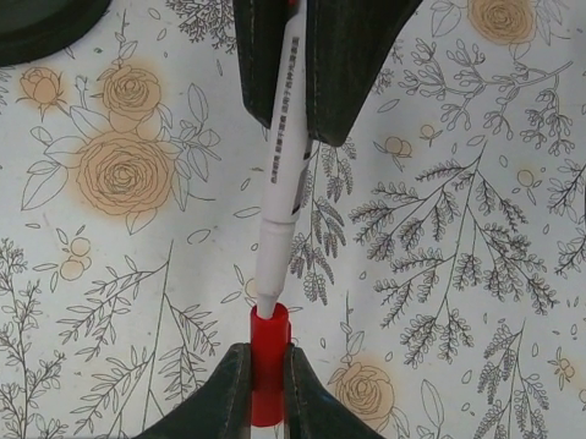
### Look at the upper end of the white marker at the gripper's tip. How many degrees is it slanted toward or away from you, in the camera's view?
toward by 19°

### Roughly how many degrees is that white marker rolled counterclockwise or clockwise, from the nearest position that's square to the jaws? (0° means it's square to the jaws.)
CW by 6°

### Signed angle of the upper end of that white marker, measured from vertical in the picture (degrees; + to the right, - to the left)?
6

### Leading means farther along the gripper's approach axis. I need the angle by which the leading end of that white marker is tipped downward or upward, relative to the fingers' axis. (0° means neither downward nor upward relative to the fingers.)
up by 72°

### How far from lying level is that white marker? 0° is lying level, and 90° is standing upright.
45°

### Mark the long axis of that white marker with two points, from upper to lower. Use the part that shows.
301,0 and 267,318

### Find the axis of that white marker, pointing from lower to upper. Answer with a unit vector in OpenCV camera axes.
[0.11, -0.92, -0.38]

